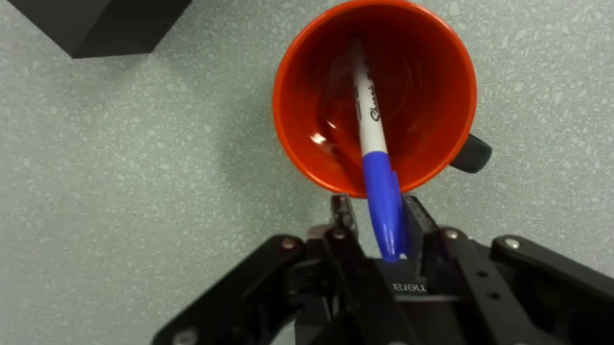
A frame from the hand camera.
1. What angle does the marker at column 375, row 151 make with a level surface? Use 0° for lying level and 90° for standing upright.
46°
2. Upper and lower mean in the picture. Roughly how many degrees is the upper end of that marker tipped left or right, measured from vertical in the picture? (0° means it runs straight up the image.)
Left by 10°
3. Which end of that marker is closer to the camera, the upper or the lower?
Lower
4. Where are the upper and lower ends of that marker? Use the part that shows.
column 356, row 38 and column 394, row 261
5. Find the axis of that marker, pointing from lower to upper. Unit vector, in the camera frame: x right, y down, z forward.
[-0.06, -0.89, 0.45]
